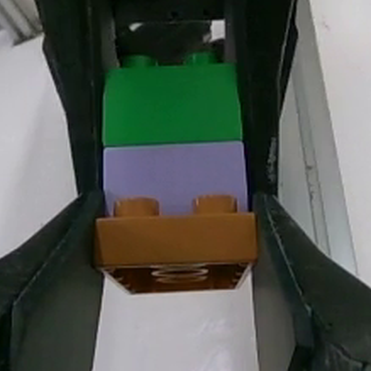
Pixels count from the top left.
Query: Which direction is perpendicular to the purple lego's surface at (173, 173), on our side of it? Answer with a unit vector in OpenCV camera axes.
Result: (-0.04, -0.29, -0.96)
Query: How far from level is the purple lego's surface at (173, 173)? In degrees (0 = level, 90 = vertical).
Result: 33 degrees
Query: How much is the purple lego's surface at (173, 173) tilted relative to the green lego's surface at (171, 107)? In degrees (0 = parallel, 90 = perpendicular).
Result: 3 degrees
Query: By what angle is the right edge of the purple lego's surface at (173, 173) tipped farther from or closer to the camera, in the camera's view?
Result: 3 degrees closer
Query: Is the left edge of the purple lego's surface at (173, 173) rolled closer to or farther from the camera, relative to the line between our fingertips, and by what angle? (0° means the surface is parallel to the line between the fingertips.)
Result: 0 degrees
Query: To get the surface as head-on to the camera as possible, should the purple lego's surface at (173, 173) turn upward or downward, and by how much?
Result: turn it 18 degrees down
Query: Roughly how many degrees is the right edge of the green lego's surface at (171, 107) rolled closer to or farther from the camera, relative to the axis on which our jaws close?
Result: 0 degrees
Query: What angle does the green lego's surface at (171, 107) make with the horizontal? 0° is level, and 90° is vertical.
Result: 31 degrees
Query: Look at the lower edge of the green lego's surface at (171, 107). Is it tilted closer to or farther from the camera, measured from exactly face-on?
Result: closer
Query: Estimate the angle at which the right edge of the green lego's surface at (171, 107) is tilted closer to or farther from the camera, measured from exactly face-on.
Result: 4 degrees closer
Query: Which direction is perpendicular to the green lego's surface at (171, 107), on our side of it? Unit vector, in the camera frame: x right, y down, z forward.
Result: (-0.04, -0.33, -0.94)
